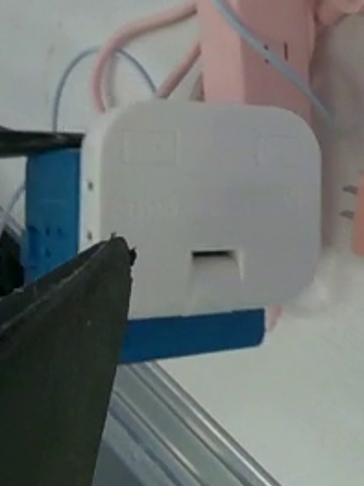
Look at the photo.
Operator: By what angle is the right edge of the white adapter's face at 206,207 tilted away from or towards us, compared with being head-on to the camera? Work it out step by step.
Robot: Normal (right, down, forward): x=0.34, y=0.06, z=-0.94
Result: 22° away.
